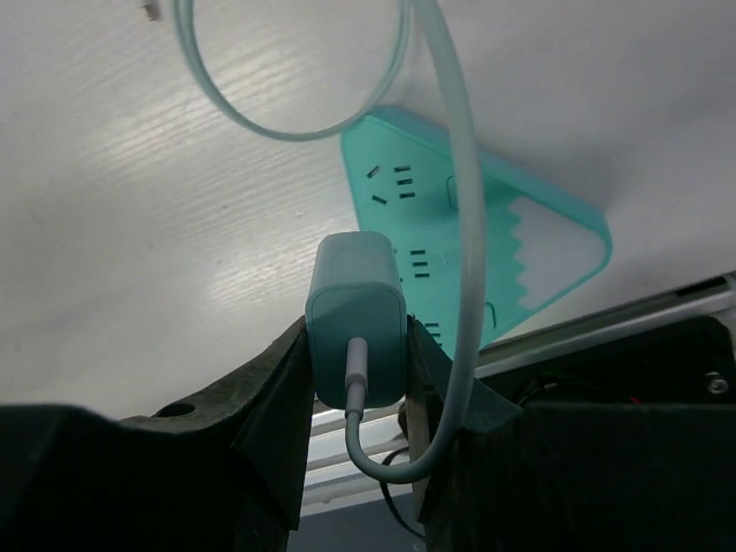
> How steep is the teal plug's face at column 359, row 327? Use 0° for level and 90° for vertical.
13°
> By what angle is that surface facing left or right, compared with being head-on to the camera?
2° right
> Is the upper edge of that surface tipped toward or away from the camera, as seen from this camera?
Toward
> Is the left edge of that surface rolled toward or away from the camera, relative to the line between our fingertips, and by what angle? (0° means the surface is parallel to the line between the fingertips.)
4° toward
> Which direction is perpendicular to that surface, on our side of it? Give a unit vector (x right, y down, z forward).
[0.04, 0.28, -0.96]
